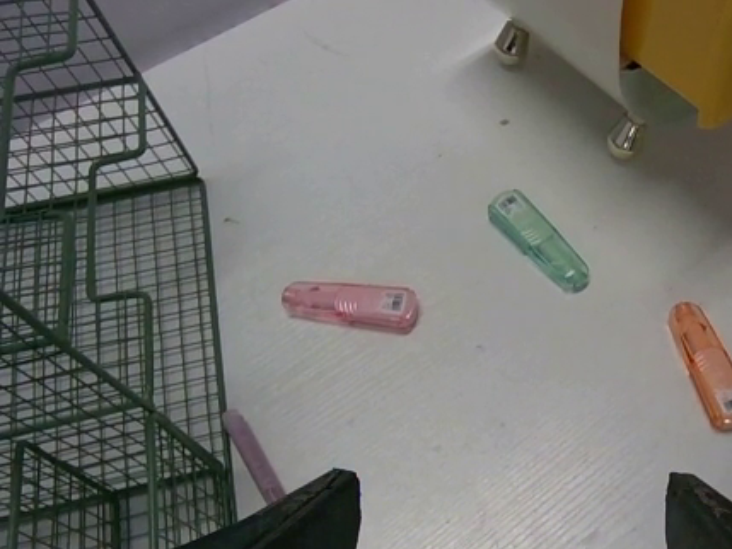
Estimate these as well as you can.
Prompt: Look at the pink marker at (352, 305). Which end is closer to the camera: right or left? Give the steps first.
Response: Ends: left (282, 296); right (418, 313)
Axis, right to left (right, down, forward): x=-0.92, y=-0.09, z=0.37
Result: Right

